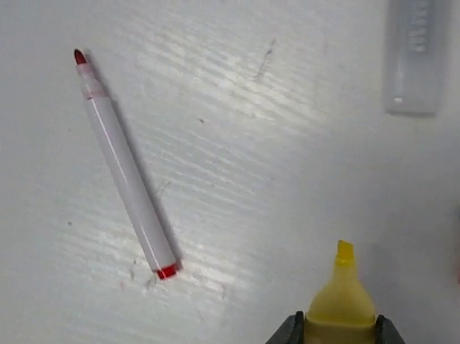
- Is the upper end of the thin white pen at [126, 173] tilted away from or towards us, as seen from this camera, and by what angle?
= away by 4°
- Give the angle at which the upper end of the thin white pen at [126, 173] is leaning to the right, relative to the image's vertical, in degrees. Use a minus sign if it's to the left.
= -22
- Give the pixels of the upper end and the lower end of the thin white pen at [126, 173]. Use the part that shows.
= [75, 50] and [168, 278]
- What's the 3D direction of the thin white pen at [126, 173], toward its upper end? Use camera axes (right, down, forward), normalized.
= (-0.30, -0.95, 0.01)
